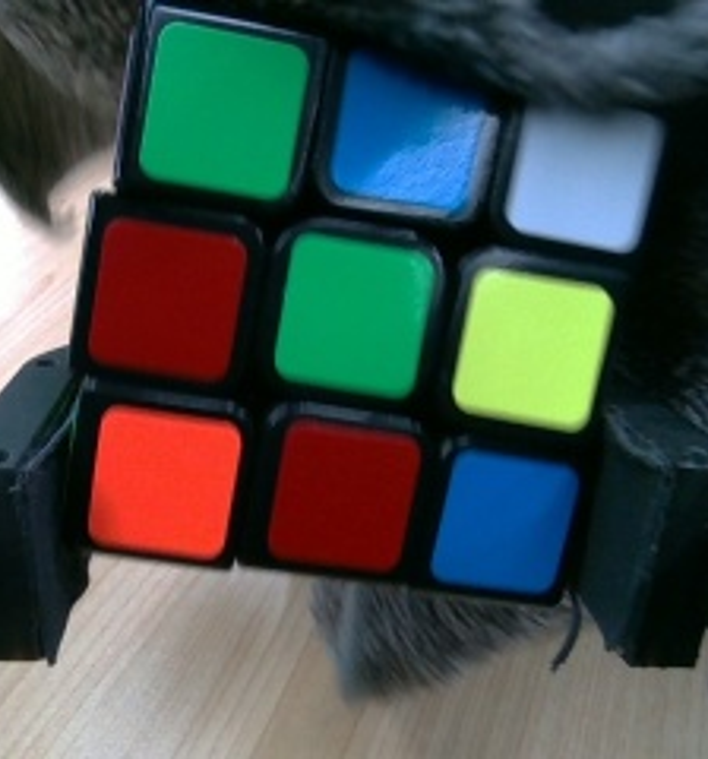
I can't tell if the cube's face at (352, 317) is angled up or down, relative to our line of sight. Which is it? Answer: down
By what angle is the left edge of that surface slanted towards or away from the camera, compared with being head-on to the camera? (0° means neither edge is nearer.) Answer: 7 deg towards
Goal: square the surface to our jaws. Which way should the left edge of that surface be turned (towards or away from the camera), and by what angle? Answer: turn it 2 deg towards the camera
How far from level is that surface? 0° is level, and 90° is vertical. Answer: 65 deg
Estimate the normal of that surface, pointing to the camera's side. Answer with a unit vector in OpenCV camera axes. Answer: (0.13, 0.23, -0.96)
